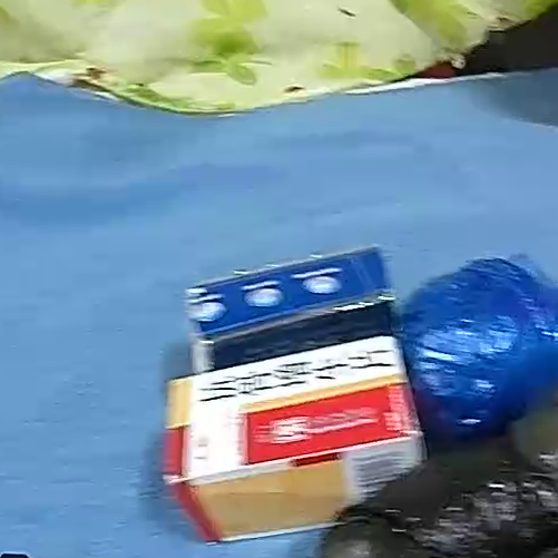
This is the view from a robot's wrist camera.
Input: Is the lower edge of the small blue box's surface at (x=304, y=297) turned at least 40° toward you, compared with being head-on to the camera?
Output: Yes
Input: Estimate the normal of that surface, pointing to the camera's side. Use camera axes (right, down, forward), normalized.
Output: [-0.13, -0.77, -0.62]
